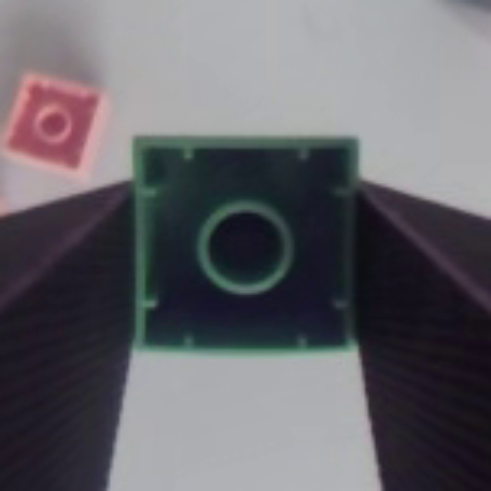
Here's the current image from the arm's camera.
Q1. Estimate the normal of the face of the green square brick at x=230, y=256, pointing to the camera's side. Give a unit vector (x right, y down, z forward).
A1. (-0.04, 0.22, -0.97)

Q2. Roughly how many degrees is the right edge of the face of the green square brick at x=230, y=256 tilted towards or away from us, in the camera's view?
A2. towards by 4°

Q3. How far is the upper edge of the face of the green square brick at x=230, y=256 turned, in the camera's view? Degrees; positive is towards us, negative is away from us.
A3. 14

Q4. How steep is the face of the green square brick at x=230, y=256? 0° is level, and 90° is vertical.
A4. 18°

